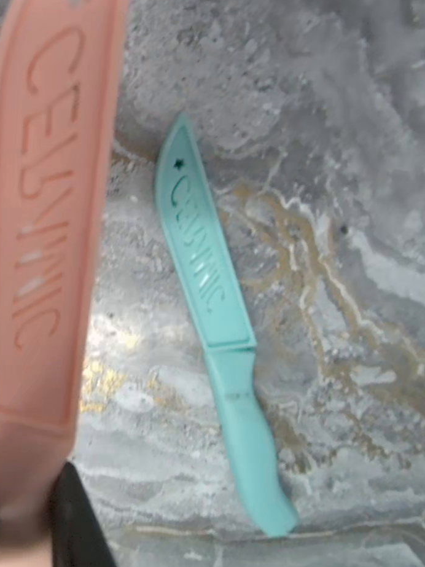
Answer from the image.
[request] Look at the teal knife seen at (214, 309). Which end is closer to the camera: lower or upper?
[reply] The upper end.
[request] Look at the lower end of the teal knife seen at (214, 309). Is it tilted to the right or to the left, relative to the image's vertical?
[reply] To the right.
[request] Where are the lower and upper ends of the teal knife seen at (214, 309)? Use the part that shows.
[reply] (275, 536) and (164, 121)
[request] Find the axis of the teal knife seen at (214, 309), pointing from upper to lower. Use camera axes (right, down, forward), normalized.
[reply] [0.22, 0.90, 0.37]
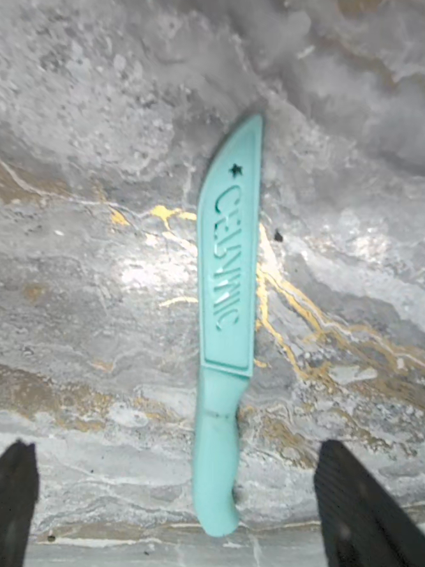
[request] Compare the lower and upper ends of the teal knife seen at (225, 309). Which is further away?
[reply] The lower end.
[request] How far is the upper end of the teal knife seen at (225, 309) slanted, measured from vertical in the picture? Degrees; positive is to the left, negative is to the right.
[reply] -3
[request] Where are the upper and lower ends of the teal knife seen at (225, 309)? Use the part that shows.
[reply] (233, 114) and (214, 536)
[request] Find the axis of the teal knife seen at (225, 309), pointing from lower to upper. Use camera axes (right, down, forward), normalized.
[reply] [0.03, -0.86, -0.51]
